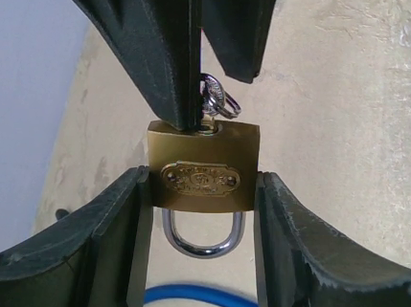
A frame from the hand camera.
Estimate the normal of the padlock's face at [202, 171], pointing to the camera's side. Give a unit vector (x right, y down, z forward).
[-0.10, 0.42, -0.90]
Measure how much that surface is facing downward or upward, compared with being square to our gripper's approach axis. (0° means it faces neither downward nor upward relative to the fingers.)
29 degrees upward.
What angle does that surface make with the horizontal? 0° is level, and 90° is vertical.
57 degrees.
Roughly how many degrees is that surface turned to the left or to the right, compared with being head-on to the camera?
7 degrees to the left.
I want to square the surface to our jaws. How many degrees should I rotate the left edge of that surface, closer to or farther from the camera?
Turn it 3 degrees closer to the camera.
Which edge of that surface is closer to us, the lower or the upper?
The upper edge.
